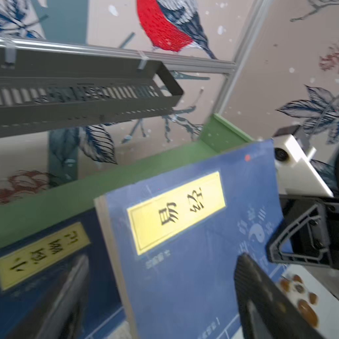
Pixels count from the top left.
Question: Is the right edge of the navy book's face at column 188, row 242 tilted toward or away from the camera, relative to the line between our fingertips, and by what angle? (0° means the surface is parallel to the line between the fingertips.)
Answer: Away by 34°.

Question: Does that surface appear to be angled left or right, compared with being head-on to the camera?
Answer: Right.

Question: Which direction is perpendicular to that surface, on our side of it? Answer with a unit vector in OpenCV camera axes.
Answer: (0.60, 0.01, -0.80)

